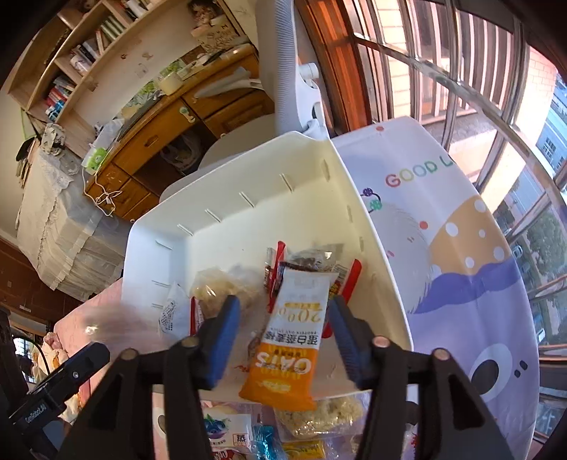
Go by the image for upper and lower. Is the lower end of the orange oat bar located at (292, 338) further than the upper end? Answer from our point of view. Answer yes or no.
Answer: no
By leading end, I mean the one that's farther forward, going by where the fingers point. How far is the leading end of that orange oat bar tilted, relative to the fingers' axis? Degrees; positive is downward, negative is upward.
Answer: -27
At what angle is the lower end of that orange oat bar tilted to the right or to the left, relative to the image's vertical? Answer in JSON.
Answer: {"direction": "left", "degrees": 15}
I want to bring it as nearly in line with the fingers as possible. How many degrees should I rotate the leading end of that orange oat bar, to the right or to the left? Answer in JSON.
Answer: {"turn": "left", "degrees": 16}
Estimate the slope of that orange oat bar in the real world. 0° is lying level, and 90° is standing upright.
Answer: 27 degrees
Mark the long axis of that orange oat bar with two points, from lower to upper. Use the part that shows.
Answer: (272, 408) and (309, 267)
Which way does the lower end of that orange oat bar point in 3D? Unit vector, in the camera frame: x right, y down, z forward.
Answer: [-0.25, 0.60, -0.76]
